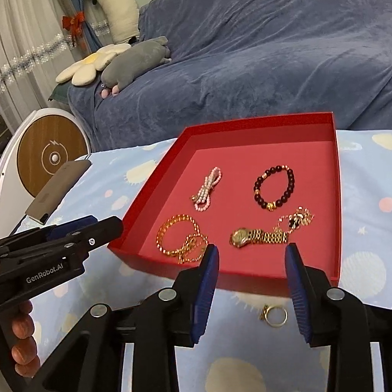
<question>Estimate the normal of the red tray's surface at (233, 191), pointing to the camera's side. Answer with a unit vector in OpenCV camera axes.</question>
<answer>x=-0.39, y=-0.67, z=-0.63</answer>
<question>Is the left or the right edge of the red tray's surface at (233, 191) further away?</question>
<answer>The left edge.</answer>
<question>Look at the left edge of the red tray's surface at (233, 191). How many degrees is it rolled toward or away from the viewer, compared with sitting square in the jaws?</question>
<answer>14 degrees away from the viewer.</answer>
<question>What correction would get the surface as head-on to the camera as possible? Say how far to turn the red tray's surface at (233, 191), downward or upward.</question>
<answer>Turn it 46 degrees downward.</answer>
